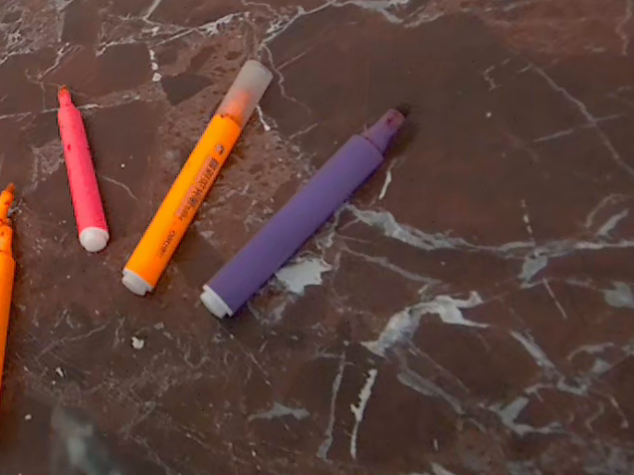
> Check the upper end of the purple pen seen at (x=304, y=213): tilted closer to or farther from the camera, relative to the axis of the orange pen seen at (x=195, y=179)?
closer
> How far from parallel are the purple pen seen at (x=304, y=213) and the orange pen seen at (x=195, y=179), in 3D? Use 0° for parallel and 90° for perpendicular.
16°
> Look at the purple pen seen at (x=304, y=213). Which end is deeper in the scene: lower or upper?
upper
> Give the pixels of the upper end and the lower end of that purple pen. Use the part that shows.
(x=407, y=106) and (x=209, y=311)
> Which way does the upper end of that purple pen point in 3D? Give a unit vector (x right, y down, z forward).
(0.66, -0.72, 0.23)
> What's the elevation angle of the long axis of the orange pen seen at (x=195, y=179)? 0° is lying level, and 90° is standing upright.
0°
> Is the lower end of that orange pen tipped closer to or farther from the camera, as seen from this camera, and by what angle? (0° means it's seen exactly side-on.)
closer by 22°
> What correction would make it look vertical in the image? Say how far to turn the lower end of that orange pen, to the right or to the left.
turn it right by 30°
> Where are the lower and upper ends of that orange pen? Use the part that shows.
(x=131, y=290) and (x=261, y=64)
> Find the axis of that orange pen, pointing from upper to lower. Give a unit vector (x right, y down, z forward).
(-0.43, 0.82, -0.37)
